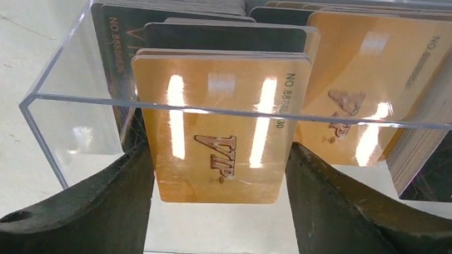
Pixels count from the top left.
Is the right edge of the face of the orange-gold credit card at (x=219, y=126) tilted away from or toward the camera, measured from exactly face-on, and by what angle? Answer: toward by 1°
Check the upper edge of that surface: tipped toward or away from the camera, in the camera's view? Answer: toward
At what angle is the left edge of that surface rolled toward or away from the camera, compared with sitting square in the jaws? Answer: 0°
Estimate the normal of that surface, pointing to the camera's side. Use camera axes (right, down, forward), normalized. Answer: [0.00, 0.70, -0.71]
